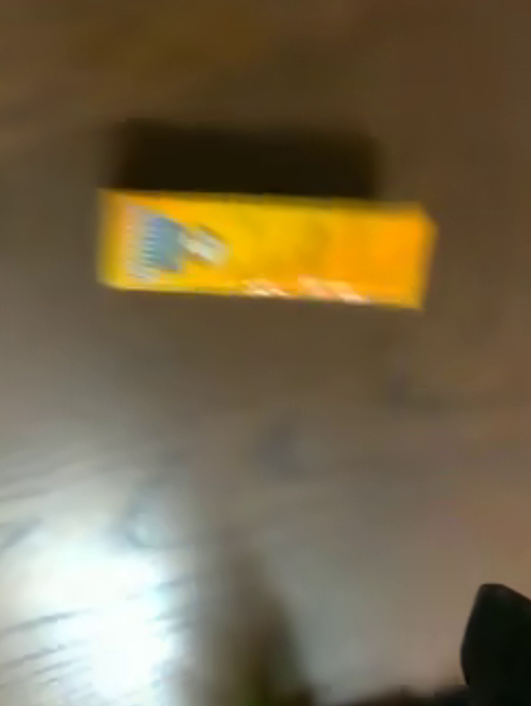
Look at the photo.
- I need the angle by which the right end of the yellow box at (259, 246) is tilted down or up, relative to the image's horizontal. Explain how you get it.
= Ends: right (431, 257); left (99, 237)
Result: 3 degrees down
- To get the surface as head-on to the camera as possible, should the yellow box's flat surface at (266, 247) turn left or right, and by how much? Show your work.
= Normal (right, down, forward): (0.21, 0.17, -0.96)
Result: turn it 12 degrees left
